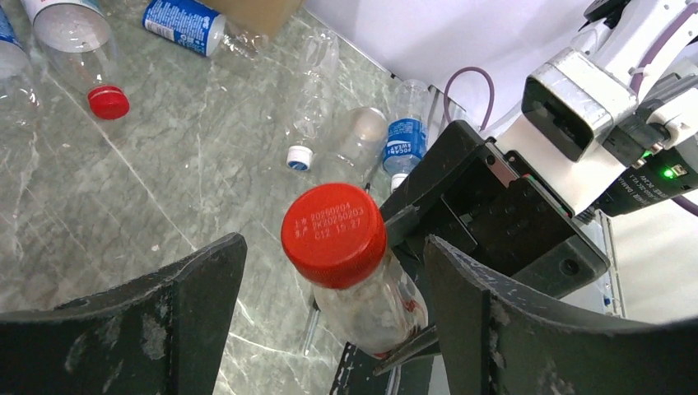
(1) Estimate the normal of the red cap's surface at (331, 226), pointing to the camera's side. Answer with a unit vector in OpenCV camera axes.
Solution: x=-0.17, y=-0.51, z=-0.84
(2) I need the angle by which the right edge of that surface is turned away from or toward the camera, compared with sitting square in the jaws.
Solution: Toward by 10°
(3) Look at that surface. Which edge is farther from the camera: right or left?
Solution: Left
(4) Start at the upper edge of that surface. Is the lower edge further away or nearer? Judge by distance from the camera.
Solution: Nearer
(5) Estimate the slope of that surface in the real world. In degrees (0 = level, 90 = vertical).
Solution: 39°
